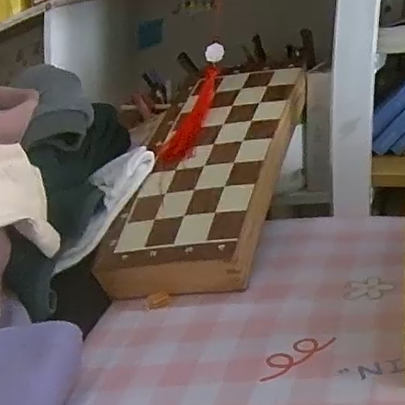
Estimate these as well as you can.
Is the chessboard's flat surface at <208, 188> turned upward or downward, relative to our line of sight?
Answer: up
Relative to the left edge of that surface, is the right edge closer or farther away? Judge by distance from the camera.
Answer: closer
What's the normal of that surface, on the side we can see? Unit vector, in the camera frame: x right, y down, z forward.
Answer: [-0.31, -0.69, -0.65]
